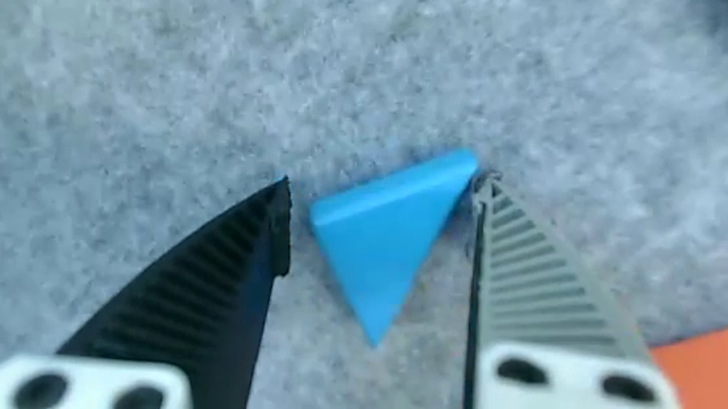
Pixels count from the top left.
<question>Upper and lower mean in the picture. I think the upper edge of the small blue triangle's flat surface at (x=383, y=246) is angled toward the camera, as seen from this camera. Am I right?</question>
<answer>Yes.</answer>
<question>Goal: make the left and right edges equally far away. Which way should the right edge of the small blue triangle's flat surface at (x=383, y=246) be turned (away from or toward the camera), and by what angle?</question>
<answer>Turn it toward the camera by 10 degrees.</answer>
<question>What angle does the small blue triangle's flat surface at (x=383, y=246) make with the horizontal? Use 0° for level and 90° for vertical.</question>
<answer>5 degrees.</answer>
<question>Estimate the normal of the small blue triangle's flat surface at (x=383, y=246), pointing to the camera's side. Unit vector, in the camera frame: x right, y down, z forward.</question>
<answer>(0.11, 0.54, -0.84)</answer>
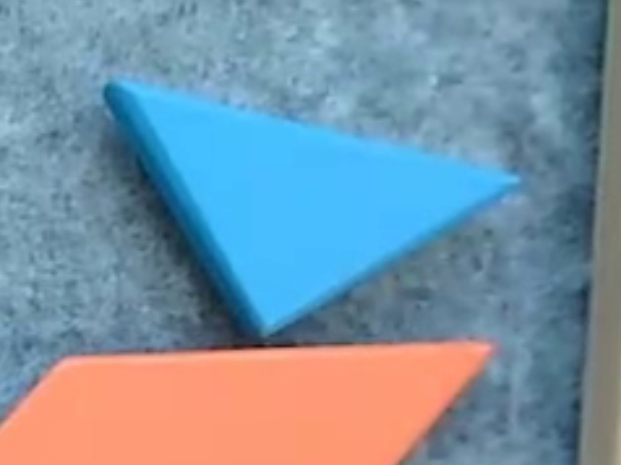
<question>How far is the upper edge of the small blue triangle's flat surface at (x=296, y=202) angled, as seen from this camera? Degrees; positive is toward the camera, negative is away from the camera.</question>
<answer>-13</answer>
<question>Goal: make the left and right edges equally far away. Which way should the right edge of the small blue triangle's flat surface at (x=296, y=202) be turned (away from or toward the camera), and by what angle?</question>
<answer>Turn it toward the camera by 15 degrees.</answer>
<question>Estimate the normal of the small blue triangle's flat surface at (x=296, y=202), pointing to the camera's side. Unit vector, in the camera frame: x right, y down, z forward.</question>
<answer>(0.26, -0.19, -0.95)</answer>
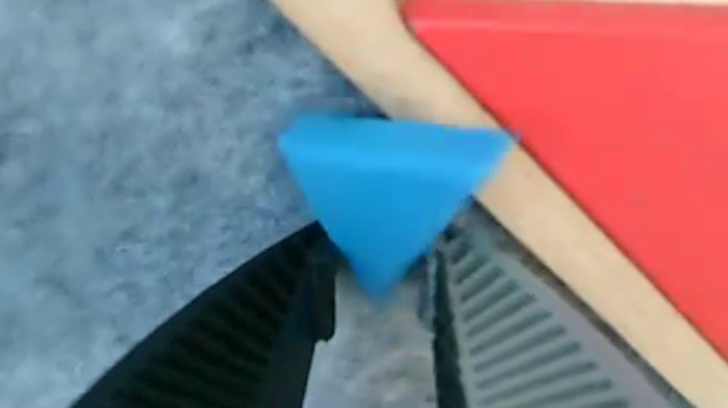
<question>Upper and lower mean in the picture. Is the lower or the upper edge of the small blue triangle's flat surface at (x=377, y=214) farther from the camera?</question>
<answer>Lower.</answer>
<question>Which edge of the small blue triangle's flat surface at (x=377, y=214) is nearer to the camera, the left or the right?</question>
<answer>Right.</answer>
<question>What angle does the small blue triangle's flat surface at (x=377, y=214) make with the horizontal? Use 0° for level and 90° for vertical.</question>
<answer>25 degrees.</answer>
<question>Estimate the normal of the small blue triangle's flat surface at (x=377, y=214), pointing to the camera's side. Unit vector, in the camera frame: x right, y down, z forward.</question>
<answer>(-0.27, 0.79, -0.54)</answer>
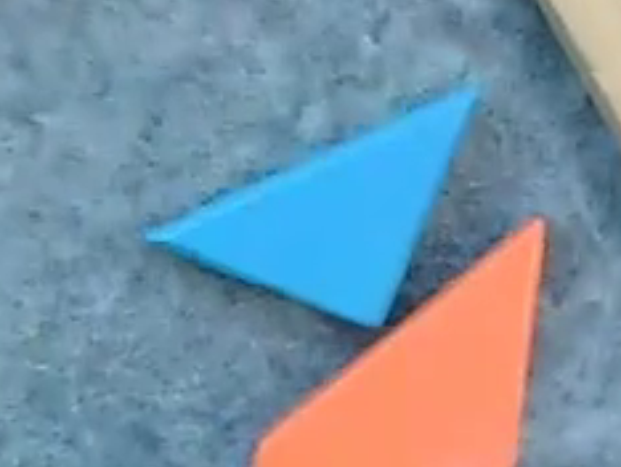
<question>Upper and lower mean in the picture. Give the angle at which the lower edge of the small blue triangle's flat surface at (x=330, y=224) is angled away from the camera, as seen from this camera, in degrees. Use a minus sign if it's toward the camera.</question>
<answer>7</answer>
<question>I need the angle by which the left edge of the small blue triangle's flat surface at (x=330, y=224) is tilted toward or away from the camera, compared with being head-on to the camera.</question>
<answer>Toward by 1 degree.</answer>
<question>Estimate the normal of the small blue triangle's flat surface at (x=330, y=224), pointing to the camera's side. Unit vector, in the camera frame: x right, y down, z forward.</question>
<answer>(0.00, 0.12, -0.99)</answer>
